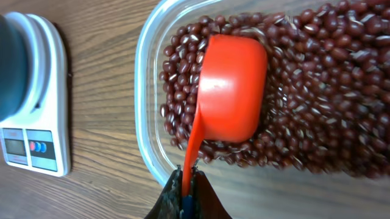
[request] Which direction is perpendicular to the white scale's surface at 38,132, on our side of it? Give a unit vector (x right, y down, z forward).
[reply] (-0.43, 0.09, -0.90)
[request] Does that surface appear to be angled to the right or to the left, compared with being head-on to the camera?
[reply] left
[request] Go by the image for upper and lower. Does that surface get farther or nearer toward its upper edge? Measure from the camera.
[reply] nearer
